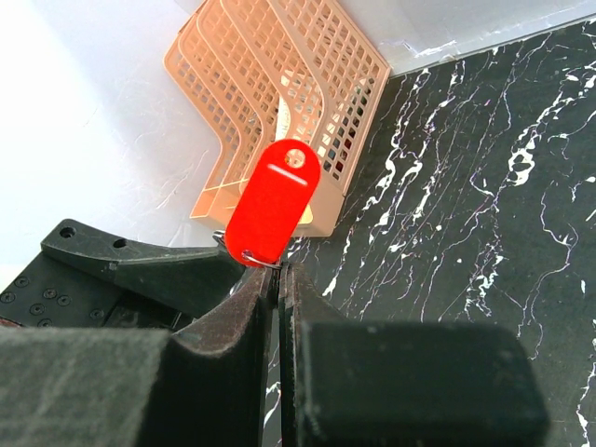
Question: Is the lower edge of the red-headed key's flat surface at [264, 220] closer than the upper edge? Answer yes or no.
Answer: yes

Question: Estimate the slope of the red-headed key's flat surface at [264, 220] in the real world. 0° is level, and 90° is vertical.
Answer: 56°

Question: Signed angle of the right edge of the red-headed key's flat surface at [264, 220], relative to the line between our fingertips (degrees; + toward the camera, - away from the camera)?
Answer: -2

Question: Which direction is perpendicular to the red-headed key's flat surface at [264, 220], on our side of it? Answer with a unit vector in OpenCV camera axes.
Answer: x=0.06, y=-0.14, z=-0.99

